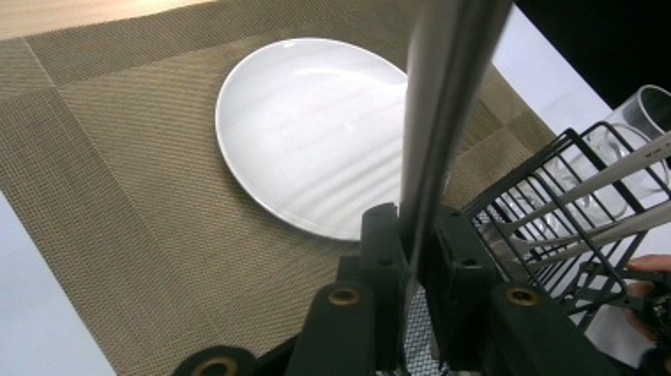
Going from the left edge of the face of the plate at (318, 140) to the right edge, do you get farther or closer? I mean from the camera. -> farther
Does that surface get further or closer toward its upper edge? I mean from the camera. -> further
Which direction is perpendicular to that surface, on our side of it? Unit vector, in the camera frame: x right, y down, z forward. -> [0.28, -0.46, -0.85]
